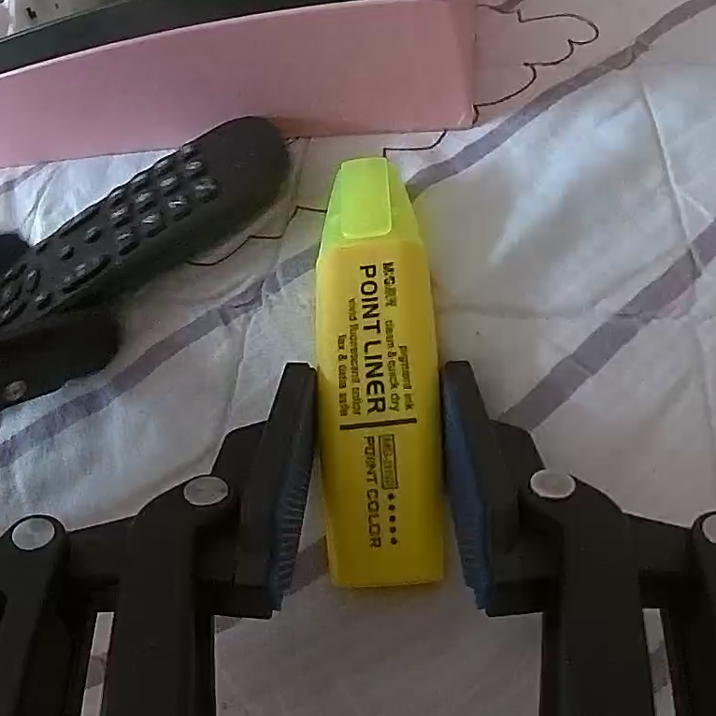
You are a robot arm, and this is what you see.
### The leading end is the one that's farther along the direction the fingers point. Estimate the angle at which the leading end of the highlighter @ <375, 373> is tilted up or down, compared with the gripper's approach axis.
up by 45 degrees

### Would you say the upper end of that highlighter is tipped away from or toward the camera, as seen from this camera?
away

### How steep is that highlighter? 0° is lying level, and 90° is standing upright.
9 degrees

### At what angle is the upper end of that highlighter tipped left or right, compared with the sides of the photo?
left by 2 degrees

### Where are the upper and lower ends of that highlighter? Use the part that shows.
<367, 157> and <384, 586>

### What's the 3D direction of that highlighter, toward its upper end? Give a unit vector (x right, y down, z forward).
x=-0.02, y=-0.95, z=0.32

